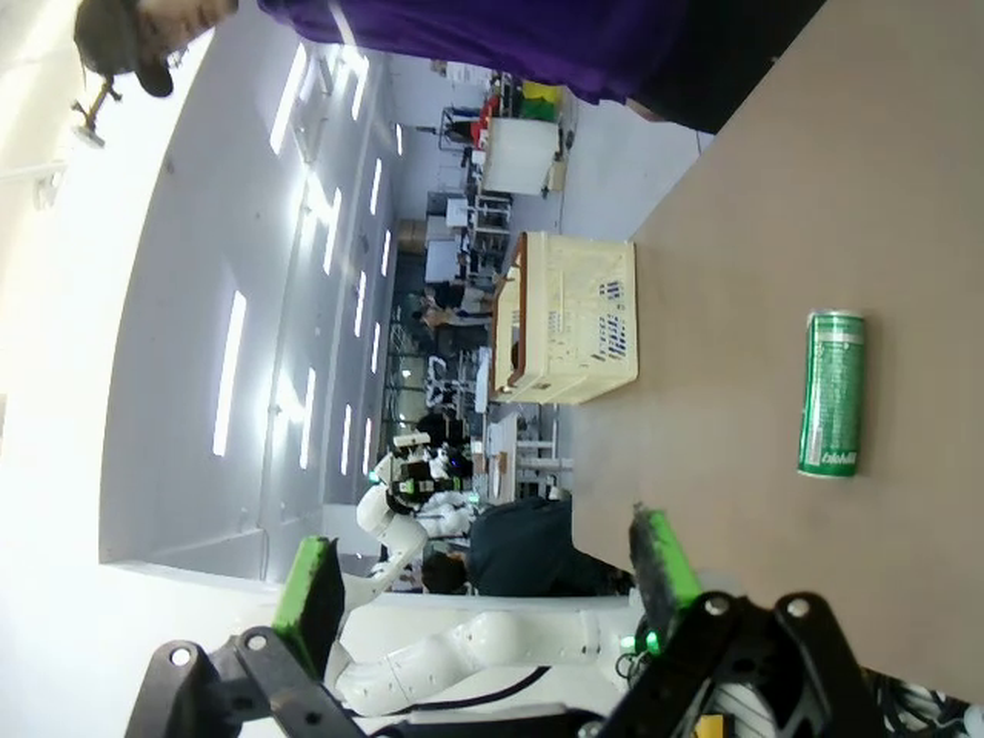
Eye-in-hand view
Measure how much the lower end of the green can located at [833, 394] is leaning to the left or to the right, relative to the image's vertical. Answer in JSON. {"direction": "left", "degrees": 5}
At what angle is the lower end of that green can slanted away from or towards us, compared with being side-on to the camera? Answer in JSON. {"direction": "away", "degrees": 1}
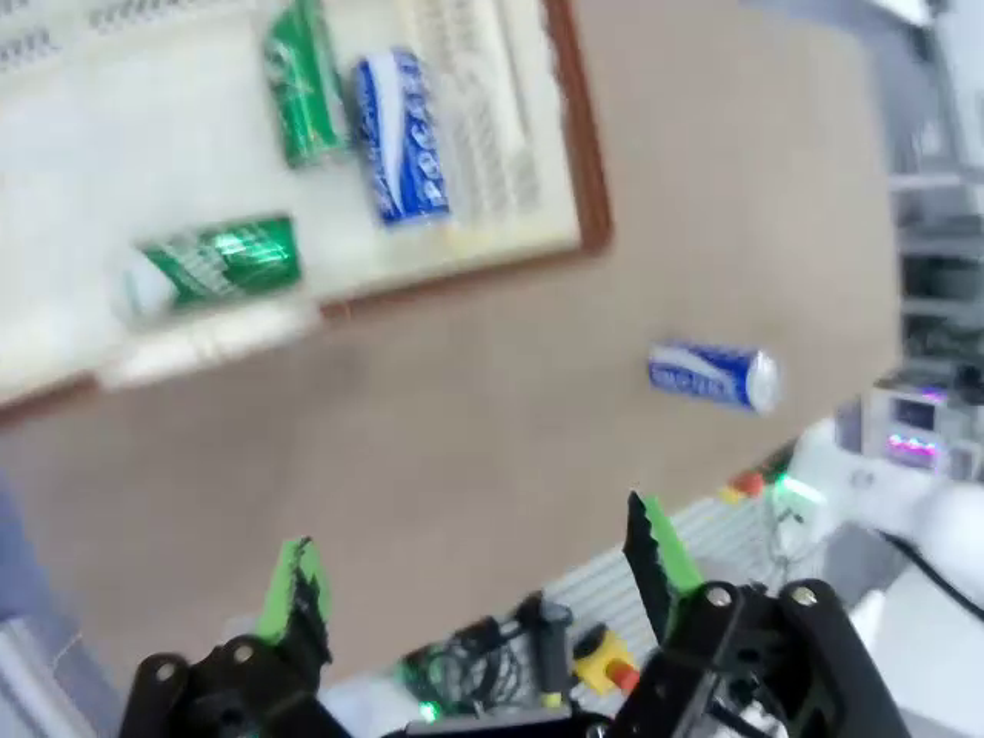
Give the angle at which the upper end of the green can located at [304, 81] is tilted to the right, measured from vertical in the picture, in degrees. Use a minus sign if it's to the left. -11
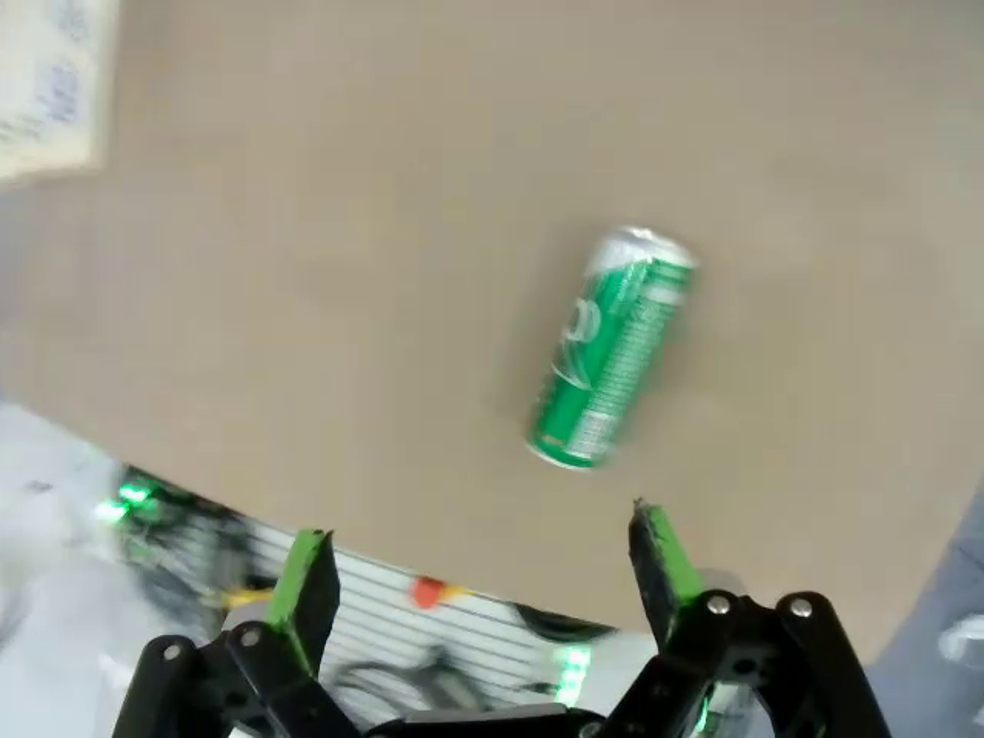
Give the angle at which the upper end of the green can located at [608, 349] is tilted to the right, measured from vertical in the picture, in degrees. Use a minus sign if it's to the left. 23
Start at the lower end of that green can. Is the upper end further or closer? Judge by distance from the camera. Closer.
